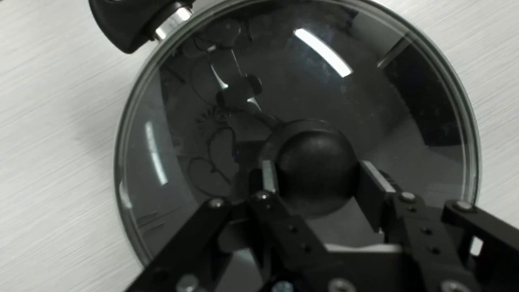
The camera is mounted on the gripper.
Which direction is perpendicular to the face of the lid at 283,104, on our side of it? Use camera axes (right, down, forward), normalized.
[0.03, 0.03, -1.00]
